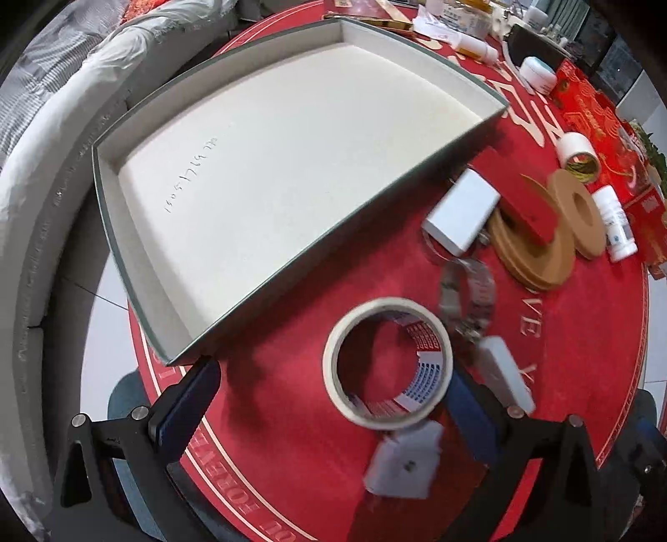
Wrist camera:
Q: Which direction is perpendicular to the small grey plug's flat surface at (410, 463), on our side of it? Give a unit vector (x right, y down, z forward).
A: [0.05, -0.39, -0.92]
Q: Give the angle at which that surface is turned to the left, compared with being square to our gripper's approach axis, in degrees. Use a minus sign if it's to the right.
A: -1
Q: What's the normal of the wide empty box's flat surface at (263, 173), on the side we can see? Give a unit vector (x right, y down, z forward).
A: [0.02, -0.29, -0.96]
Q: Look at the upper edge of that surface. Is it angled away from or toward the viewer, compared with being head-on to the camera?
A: Away from the viewer
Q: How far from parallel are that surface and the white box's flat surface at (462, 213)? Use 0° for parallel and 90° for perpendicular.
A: 2 degrees
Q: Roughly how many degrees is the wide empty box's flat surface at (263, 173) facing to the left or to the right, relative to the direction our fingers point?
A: 1 degree to the left
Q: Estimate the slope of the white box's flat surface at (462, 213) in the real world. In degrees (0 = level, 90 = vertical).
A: 3 degrees
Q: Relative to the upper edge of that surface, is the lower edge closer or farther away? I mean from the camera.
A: Closer
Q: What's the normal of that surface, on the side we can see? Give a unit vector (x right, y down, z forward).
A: [0.00, -0.25, -0.97]
